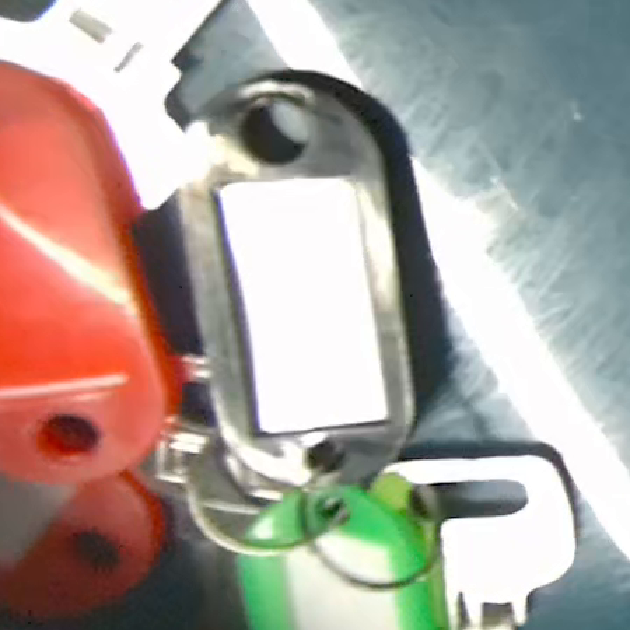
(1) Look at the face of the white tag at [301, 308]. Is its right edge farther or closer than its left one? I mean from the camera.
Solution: closer
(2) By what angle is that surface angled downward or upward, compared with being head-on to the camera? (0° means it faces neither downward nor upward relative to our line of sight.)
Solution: 27 deg down
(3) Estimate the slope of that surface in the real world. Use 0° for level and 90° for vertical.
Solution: 2 deg
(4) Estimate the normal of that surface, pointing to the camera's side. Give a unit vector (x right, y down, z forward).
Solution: x=-0.45, y=0.41, z=-0.79
